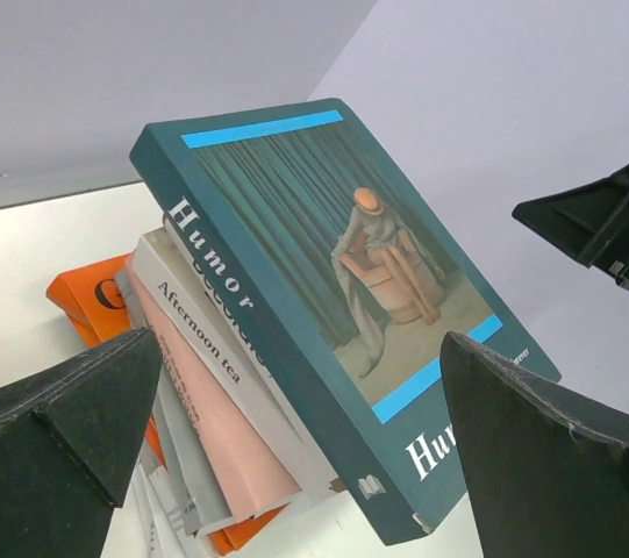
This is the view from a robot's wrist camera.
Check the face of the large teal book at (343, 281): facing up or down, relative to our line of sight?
up

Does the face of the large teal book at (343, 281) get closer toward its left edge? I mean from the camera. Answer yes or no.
yes

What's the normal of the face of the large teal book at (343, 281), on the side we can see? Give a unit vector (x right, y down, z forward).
(0.42, -0.51, -0.75)

